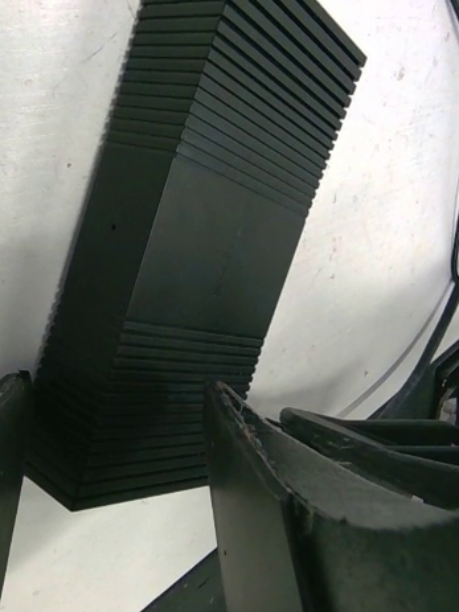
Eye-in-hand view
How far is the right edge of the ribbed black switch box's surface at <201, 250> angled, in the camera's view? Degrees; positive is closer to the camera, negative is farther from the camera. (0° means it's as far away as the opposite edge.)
-46
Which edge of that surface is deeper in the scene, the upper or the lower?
lower
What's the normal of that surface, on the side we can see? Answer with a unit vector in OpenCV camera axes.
x=0.73, y=0.27, z=-0.62
